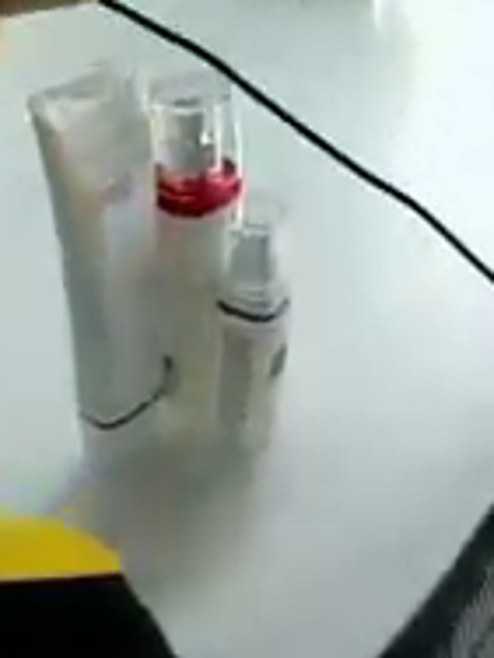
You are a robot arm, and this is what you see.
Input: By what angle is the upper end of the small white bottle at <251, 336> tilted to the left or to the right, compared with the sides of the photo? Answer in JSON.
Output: {"direction": "right", "degrees": 3}
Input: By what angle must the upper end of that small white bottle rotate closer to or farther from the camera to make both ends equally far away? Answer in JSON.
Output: {"turn": "farther", "degrees": 36}
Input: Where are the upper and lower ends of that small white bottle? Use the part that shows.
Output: <253, 218> and <241, 453>
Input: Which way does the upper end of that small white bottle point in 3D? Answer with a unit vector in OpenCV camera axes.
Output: x=0.01, y=-0.82, z=-0.57
